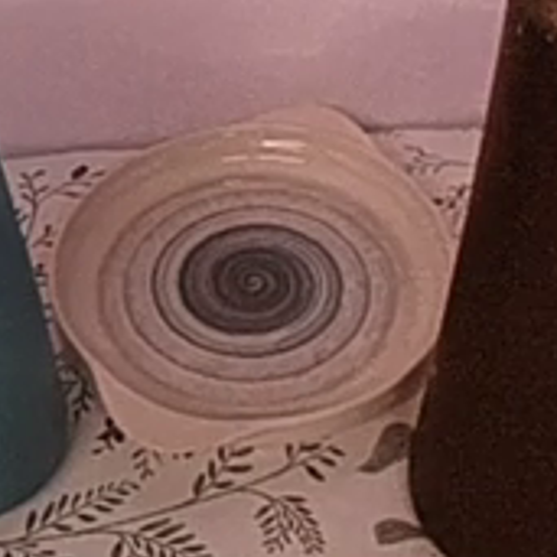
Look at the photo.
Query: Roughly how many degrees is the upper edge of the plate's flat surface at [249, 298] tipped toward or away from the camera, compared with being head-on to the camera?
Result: 43° away
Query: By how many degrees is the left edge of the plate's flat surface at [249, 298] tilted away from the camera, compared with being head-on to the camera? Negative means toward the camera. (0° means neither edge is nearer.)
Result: -1
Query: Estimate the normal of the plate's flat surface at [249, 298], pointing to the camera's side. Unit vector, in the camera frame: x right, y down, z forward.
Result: [0.02, -0.70, -0.72]
